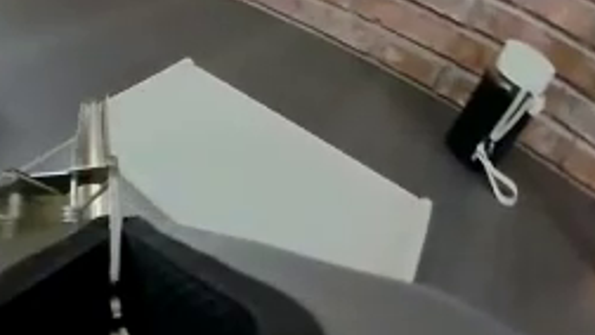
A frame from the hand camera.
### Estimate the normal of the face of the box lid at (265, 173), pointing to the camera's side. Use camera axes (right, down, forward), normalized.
x=0.36, y=-0.61, z=-0.70

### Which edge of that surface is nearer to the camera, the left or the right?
the left edge

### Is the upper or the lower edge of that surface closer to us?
the lower edge

